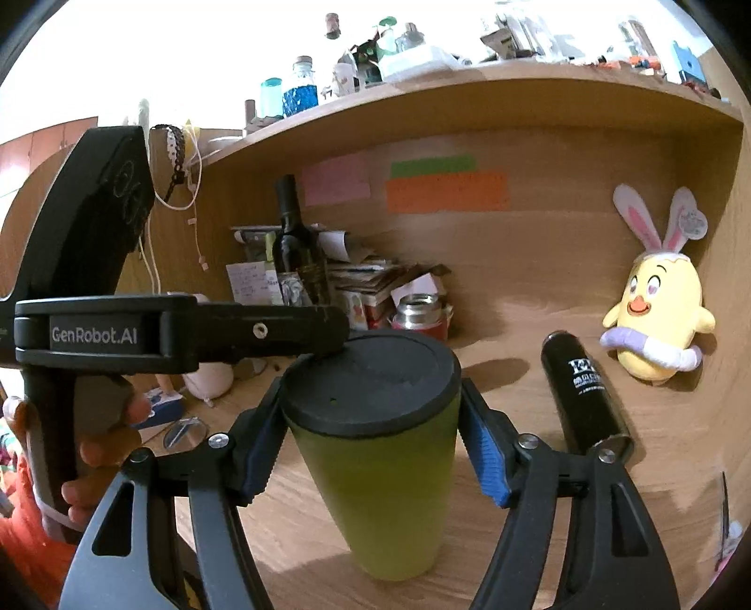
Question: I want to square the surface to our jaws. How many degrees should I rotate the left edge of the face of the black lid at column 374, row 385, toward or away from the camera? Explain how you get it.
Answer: Normal (right, down, forward): (-0.12, -0.93, -0.35)
Line between the fingertips: (1.00, 0.00, 0.02)
Result: turn it 7° toward the camera

